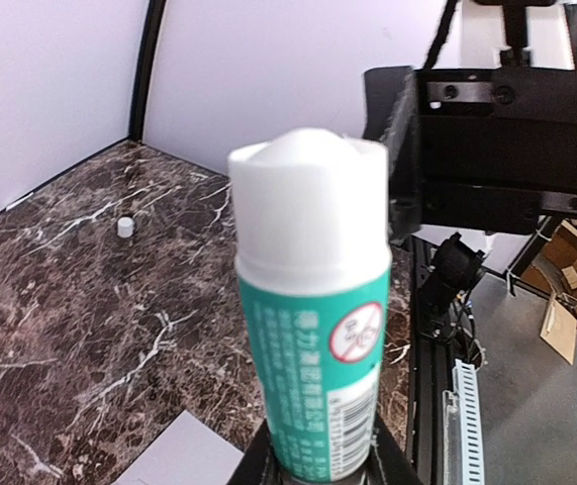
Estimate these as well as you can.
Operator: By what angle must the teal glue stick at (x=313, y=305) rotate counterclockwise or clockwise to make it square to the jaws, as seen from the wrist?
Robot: Turn it 2° clockwise
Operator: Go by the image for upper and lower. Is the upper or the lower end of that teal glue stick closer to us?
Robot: Upper
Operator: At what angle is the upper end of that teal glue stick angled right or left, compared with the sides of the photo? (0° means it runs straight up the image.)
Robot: 4° left
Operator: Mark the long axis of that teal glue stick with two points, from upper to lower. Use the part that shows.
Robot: (x=302, y=129) and (x=325, y=481)
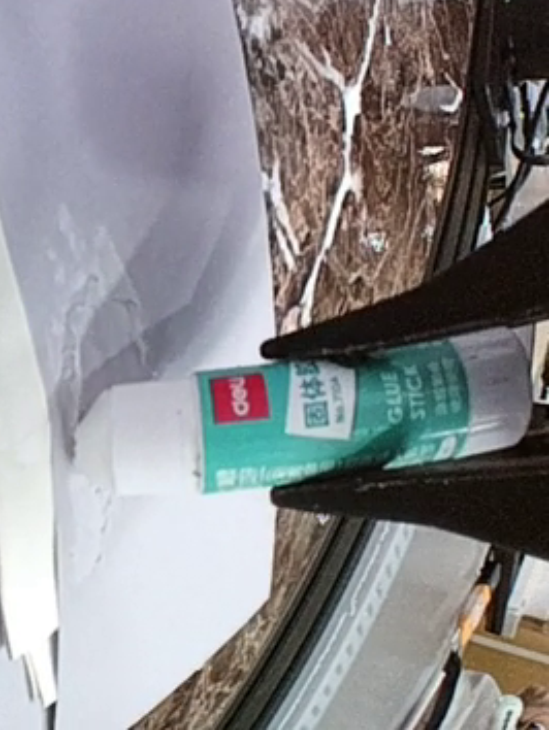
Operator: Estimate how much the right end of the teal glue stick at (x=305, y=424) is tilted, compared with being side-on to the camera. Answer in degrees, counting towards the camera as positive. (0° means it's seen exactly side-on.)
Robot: -13
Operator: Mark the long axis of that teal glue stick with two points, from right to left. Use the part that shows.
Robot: (x=532, y=386) and (x=76, y=445)
